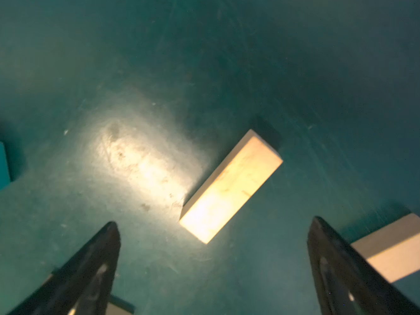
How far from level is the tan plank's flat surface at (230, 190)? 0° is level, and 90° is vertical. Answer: 1°.
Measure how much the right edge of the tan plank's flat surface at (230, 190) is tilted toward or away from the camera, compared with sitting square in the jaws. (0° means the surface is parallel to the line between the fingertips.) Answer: 3° toward.
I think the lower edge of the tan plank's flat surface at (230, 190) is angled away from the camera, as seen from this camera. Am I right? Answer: Yes.
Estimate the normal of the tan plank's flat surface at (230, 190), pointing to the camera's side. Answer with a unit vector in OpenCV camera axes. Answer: x=-0.03, y=0.39, z=-0.92
